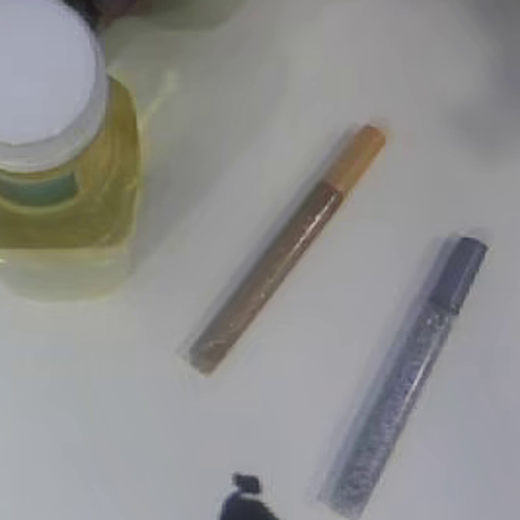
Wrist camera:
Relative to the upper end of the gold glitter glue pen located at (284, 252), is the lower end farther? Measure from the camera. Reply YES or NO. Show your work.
Ends: lower (196, 368); upper (378, 128)
Axis, upper to lower (right, down, forward): x=-0.58, y=0.78, z=-0.21
Result: NO

